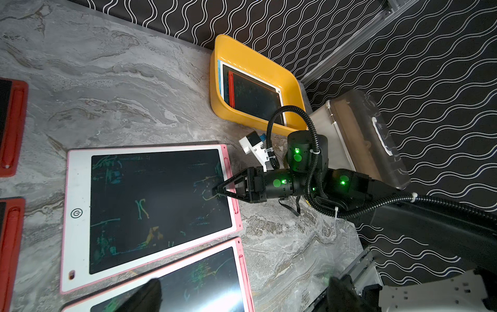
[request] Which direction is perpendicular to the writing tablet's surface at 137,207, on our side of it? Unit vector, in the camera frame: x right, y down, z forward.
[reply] (0.56, -0.18, -0.81)
